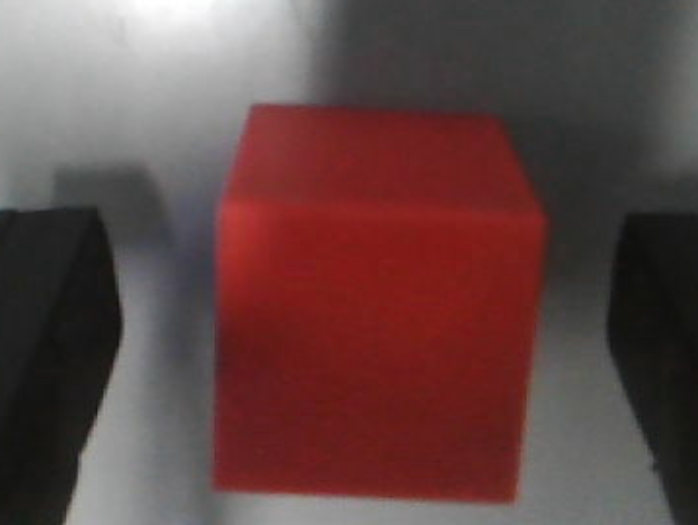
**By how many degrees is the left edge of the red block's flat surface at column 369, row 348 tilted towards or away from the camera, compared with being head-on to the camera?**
away from the camera by 2°

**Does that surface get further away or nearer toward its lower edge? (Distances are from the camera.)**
further away

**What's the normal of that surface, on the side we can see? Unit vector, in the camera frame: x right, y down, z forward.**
x=-0.04, y=0.41, z=-0.91

